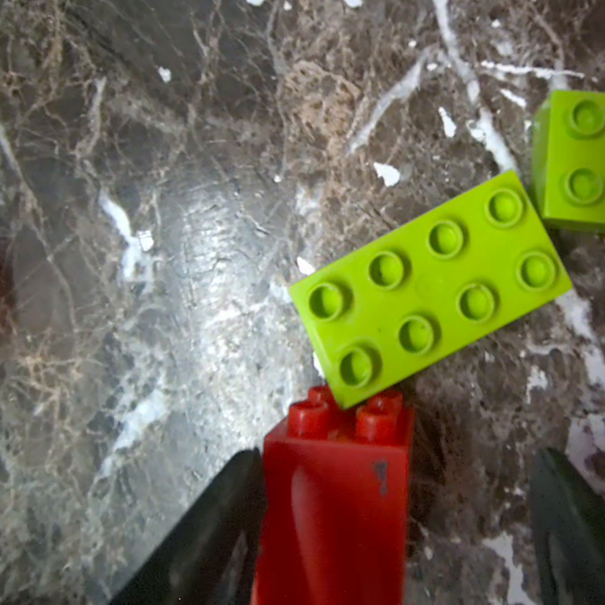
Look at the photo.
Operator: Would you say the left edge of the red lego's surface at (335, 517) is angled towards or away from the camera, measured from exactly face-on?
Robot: Away from the camera
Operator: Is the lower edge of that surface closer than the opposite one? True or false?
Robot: False
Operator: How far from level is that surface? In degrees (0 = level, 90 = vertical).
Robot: 6°
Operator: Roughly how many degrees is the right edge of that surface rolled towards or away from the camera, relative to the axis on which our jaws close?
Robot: Towards the camera by 2°
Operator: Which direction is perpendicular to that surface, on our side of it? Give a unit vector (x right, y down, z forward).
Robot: x=-0.22, y=0.14, z=-0.97
